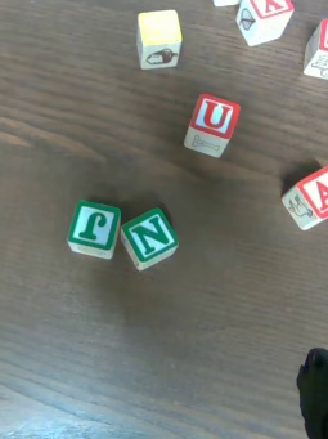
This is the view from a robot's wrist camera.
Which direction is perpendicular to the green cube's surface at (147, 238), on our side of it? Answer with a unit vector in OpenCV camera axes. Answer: [0.09, -0.26, -0.96]
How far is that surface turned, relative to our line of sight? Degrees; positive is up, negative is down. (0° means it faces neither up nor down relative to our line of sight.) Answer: 13
